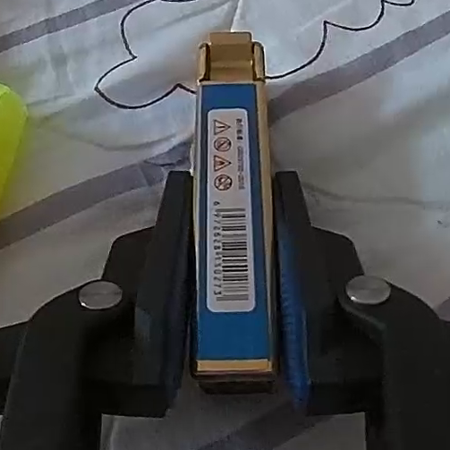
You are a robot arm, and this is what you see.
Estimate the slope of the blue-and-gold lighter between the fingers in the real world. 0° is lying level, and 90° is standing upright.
3°
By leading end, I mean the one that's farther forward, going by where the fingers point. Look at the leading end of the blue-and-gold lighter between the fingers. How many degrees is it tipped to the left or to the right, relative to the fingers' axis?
1° left
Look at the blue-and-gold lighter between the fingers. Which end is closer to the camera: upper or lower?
Lower
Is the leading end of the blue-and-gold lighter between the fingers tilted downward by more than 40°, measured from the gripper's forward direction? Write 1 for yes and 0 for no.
0
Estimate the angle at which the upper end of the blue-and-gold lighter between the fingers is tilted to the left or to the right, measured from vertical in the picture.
1° left
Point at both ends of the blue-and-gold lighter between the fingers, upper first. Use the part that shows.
x=230, y=32 and x=236, y=390
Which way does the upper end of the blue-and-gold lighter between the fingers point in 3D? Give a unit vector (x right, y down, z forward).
(-0.01, -0.88, 0.47)
